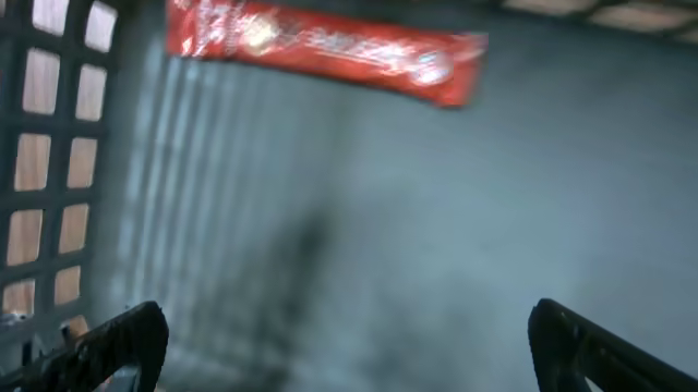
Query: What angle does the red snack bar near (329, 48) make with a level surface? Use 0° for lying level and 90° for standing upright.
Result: 0°
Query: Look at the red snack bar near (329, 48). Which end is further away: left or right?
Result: The left end
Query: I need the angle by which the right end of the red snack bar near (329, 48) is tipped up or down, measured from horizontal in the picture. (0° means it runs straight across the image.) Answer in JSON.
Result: {"direction": "down", "degrees": 10}
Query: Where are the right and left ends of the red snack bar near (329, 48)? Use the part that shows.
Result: (479, 74) and (165, 20)
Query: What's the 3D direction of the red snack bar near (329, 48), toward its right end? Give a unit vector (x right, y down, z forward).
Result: [0.97, 0.21, -0.09]
